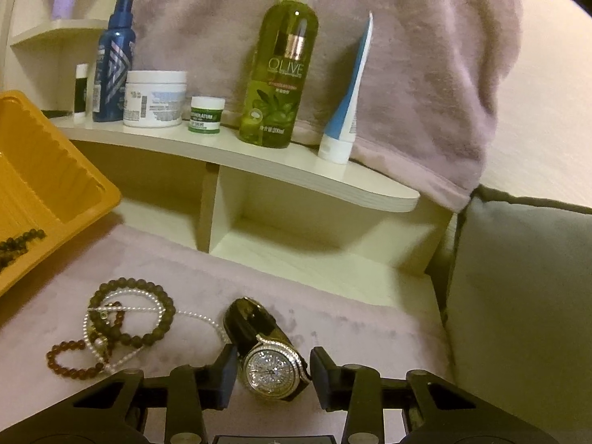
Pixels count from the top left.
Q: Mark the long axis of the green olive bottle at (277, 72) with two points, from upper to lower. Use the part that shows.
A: (296, 0) and (260, 146)
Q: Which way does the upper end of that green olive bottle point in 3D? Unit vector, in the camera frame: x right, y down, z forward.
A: x=0.25, y=-0.90, z=-0.35
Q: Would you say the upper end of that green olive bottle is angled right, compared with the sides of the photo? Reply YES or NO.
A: YES
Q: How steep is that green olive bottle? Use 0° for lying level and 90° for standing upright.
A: 86°
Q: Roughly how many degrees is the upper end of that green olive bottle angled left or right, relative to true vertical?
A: 1° right
